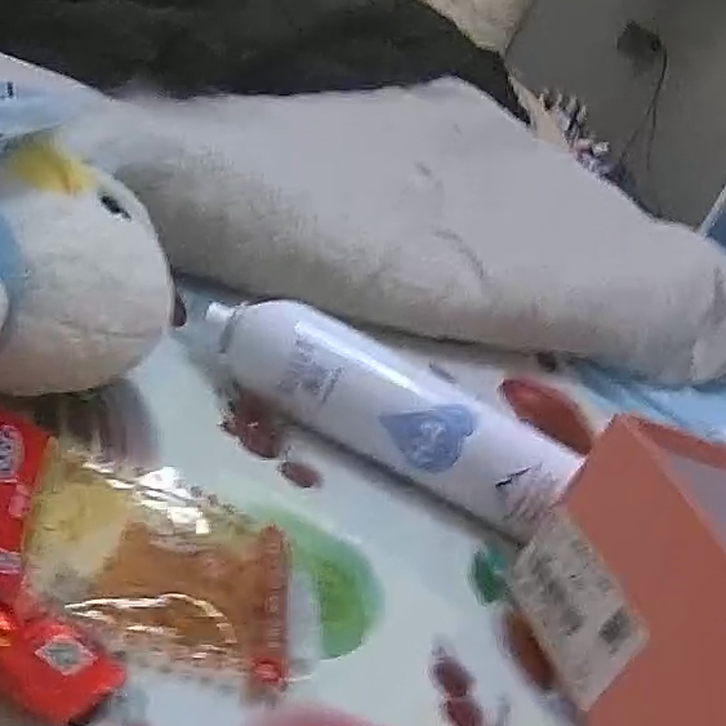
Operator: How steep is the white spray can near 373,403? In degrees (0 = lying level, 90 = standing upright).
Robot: 2°
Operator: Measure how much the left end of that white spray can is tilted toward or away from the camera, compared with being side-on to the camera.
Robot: toward the camera by 5°
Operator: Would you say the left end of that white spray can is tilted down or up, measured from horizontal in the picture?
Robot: up
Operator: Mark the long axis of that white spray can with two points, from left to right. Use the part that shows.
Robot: 184,307 and 558,507
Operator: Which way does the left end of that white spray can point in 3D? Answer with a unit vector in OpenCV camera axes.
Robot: (-0.89, -0.46, -0.06)
